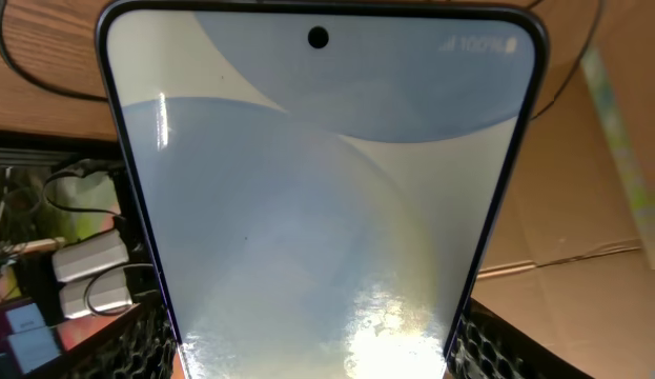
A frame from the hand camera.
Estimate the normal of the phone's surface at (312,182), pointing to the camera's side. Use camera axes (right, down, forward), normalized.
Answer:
(-0.01, 0.47, -0.88)
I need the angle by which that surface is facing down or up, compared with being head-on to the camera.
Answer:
27° down.
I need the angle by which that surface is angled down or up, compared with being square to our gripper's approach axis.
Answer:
2° down.
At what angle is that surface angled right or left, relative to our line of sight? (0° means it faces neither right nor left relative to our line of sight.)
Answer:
3° left.
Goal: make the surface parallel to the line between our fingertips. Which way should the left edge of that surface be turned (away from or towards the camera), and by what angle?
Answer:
Turn it 1° towards the camera.
